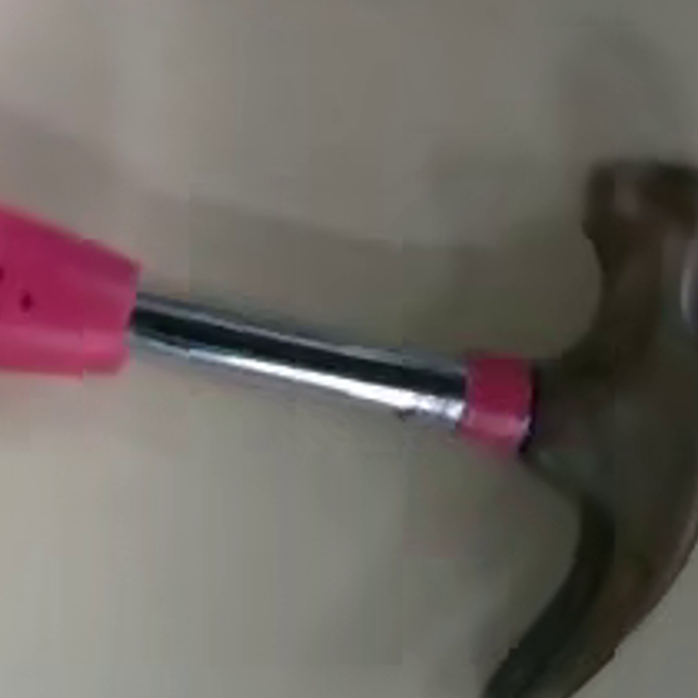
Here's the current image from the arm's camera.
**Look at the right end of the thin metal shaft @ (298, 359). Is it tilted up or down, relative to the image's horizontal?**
Down

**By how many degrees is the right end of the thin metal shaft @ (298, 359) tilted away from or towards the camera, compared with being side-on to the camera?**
Away by 5°

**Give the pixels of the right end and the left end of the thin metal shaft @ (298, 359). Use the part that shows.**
(466, 400) and (135, 318)

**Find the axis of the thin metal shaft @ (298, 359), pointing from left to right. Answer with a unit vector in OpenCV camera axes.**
x=0.97, y=0.22, z=0.12

